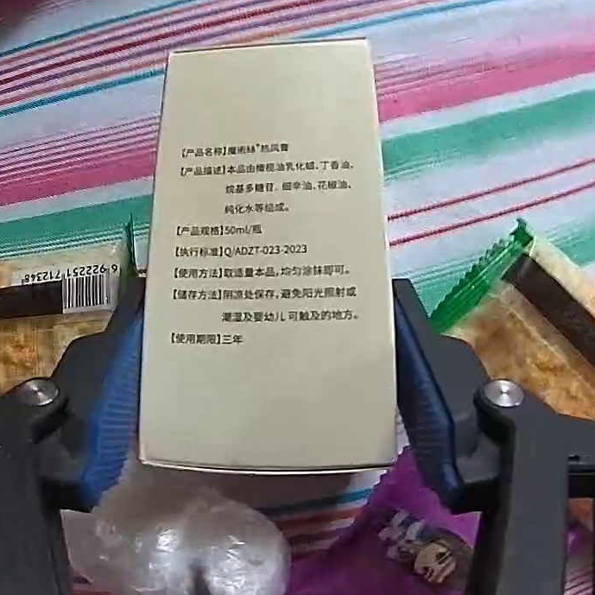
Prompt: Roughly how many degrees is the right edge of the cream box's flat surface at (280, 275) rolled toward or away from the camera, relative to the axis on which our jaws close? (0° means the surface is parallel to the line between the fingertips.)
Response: 6° toward.

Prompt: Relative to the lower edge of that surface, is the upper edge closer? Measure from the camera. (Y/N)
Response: N

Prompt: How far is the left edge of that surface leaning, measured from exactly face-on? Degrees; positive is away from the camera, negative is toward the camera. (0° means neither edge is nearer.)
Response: 5

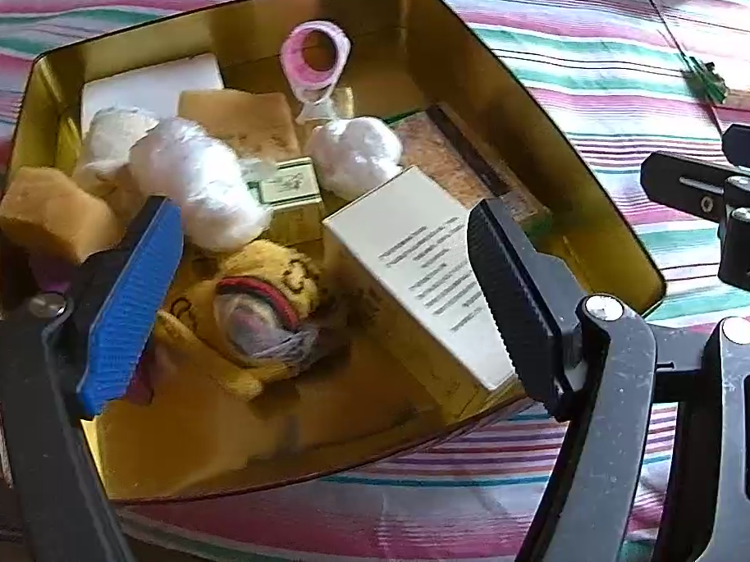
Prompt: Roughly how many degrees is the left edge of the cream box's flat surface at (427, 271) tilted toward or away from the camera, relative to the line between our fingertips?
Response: 4° away.

